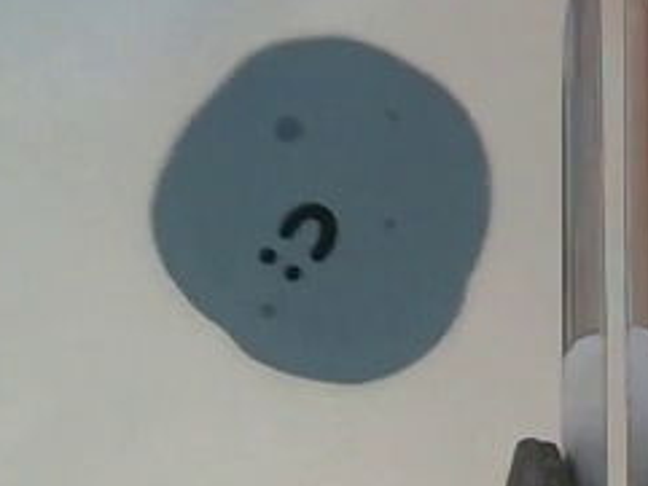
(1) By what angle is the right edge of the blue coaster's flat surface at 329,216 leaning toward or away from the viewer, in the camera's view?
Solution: Toward the viewer by 8 degrees
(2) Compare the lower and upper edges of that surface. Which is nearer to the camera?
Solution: The lower edge
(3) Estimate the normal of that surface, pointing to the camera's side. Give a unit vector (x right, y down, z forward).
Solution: (-0.14, -0.24, -0.96)
